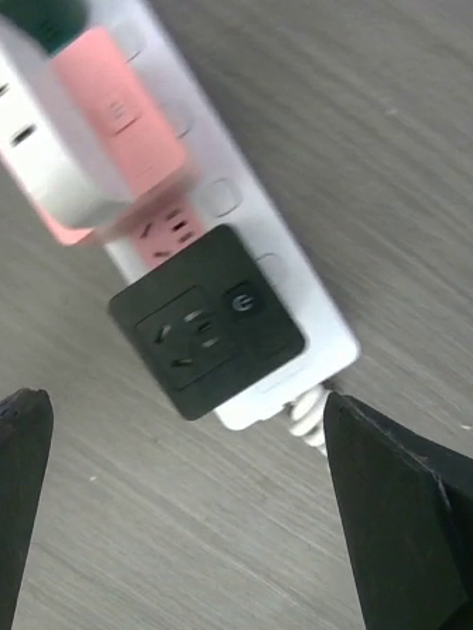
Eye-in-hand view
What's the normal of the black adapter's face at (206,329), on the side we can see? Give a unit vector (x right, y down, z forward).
(0.01, 0.14, -0.99)

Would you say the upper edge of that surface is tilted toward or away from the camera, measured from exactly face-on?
Toward.

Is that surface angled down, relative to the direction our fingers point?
No.

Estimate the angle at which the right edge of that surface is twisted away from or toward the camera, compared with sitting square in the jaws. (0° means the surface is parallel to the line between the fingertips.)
Toward by 4 degrees.

